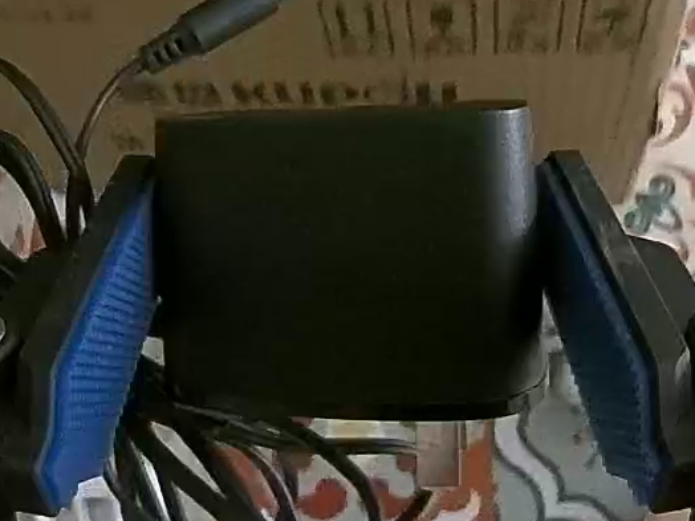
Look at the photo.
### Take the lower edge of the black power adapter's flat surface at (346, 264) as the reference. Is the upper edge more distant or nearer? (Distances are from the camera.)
nearer

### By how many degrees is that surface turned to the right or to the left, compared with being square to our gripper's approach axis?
left by 9°

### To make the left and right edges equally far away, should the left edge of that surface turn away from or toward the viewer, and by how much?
turn it toward the viewer by 8°

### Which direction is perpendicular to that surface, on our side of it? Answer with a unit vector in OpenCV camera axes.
(-0.13, 0.17, -0.98)

